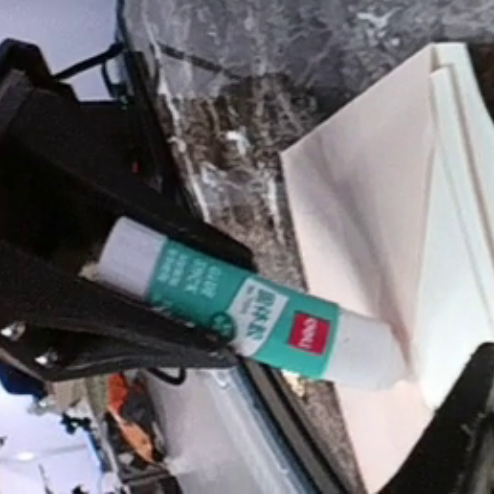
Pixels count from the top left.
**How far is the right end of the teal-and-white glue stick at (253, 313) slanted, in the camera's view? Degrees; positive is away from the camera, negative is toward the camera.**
4

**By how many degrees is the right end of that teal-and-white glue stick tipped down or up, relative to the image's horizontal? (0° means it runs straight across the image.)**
Down by 23°.

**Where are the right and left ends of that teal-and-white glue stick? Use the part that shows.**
(405, 371) and (106, 242)

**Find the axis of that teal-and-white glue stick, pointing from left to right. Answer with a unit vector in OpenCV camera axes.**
(0.92, 0.40, 0.03)

